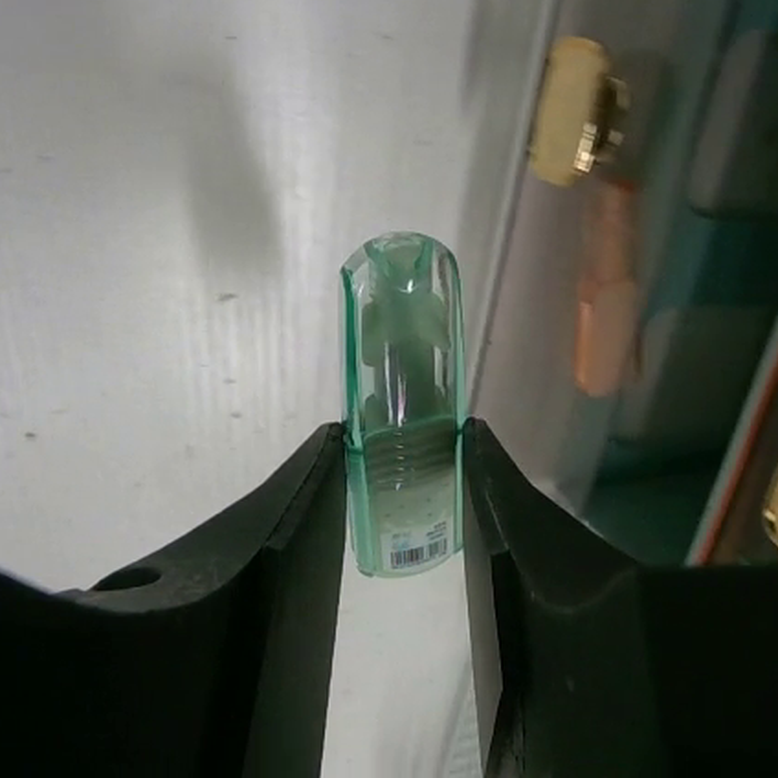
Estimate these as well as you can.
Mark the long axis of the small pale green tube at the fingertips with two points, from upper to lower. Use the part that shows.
<401, 233> and <407, 575>

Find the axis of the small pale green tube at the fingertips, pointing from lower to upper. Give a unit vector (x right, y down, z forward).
(-0.02, -0.95, -0.30)

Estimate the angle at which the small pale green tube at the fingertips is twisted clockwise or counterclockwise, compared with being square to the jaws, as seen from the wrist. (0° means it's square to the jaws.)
0 degrees.

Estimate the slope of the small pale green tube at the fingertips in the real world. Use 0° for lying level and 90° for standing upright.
13 degrees.

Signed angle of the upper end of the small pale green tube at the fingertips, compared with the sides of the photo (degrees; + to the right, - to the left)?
-1

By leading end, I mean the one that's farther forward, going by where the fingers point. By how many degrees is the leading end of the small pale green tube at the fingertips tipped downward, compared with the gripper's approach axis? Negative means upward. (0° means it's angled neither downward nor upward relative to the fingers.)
-54

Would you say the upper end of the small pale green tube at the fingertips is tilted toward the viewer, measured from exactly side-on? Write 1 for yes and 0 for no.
1

